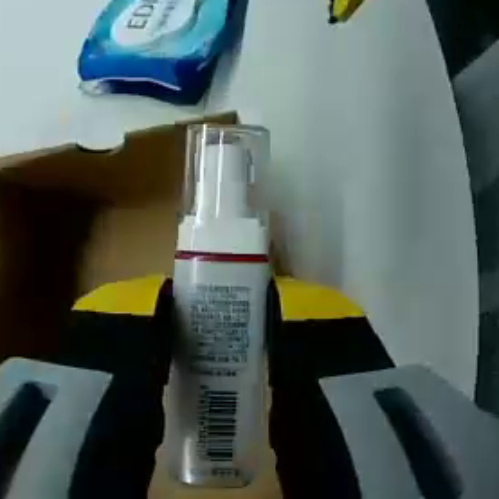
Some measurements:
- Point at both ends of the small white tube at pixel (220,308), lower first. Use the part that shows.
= (219,485) and (221,125)
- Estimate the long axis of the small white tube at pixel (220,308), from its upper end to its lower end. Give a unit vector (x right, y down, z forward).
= (0.02, 0.99, -0.13)
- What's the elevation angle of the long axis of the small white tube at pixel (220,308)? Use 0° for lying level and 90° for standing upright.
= 4 degrees
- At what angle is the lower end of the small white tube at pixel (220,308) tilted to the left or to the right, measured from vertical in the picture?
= 0 degrees
